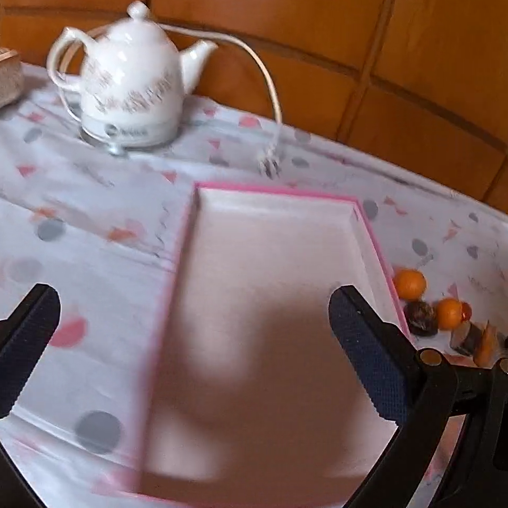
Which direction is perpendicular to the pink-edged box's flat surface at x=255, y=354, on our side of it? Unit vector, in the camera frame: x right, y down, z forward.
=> x=0.28, y=-0.67, z=-0.69
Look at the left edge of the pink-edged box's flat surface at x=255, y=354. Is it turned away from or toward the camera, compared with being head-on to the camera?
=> toward
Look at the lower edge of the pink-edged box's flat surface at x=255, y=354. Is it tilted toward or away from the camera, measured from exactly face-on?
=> toward
